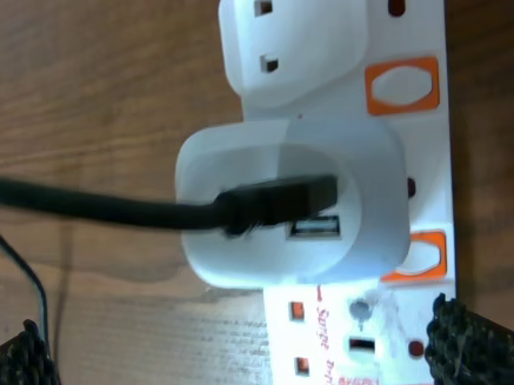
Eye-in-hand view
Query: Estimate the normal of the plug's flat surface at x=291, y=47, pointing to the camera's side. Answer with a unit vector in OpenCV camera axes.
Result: [-0.39, 0.13, -0.91]
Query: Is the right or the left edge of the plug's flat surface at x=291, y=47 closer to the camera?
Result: The right edge
